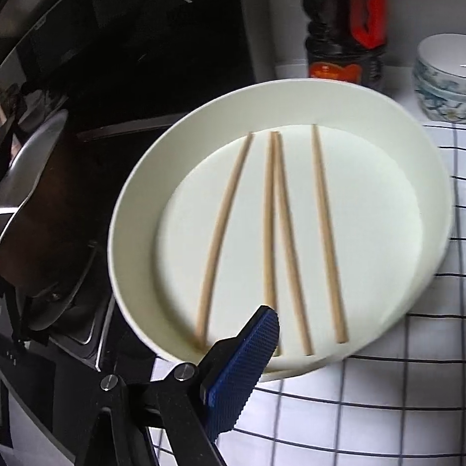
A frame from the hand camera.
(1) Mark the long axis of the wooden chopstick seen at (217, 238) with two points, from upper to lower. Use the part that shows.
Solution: (250, 132) and (199, 347)
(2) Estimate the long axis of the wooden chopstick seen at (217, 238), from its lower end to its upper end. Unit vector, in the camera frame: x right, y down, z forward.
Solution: (0.21, -0.85, 0.48)
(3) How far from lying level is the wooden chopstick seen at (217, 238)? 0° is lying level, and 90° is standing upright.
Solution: 1 degree
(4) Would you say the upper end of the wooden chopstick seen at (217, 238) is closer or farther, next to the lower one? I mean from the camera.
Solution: farther
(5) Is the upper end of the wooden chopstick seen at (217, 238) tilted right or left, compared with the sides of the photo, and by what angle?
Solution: 13 degrees right
